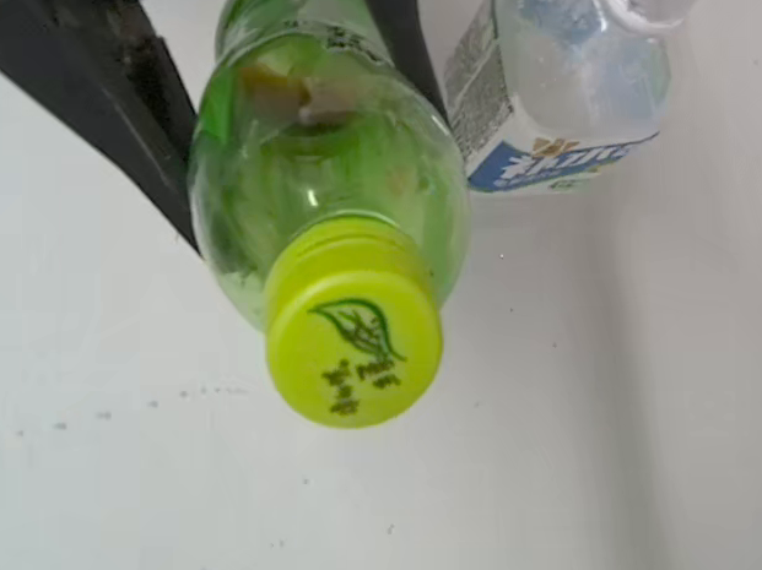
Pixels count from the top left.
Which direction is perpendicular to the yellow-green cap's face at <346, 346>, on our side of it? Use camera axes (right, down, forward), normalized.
x=0.07, y=0.51, z=-0.86
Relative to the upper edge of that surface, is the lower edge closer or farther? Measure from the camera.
Farther.
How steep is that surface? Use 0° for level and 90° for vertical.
41 degrees.
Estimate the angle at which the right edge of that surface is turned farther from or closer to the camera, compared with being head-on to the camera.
2 degrees farther.
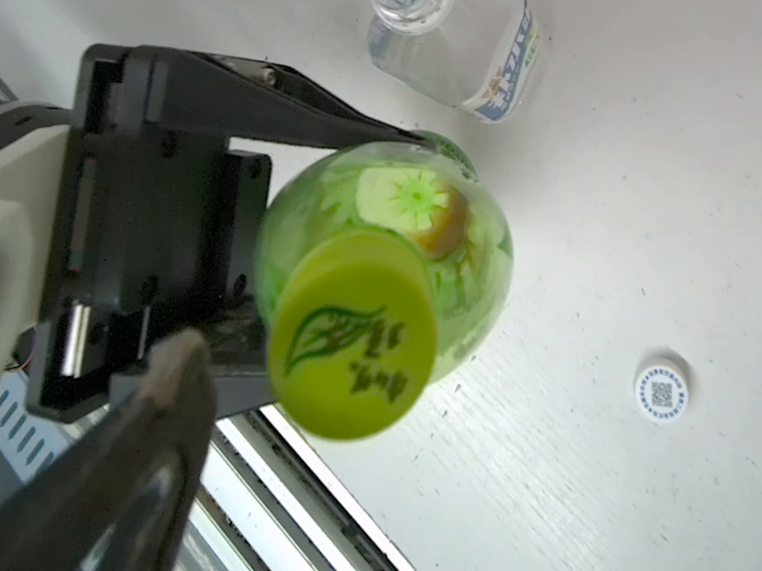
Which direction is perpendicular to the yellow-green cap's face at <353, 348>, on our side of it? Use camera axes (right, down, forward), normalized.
x=-0.02, y=0.33, z=-0.94
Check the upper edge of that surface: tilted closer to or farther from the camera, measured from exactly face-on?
Closer.
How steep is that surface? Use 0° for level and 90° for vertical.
22 degrees.
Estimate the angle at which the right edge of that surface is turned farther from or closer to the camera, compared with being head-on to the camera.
4 degrees closer.
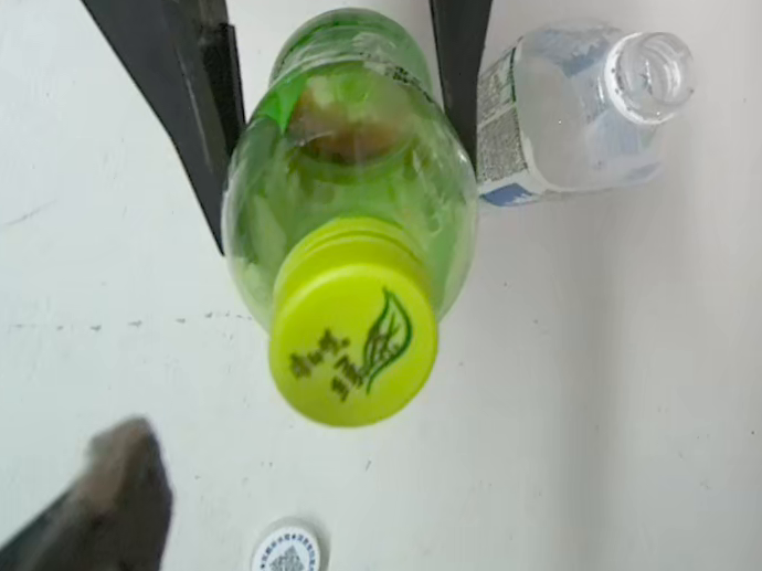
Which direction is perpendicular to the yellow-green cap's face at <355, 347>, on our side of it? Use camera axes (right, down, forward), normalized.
x=0.04, y=0.46, z=-0.89
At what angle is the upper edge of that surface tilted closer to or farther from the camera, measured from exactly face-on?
31 degrees closer.
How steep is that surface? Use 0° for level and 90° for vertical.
29 degrees.
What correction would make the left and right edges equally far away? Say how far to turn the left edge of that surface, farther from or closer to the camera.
Turn it 1 degree farther from the camera.
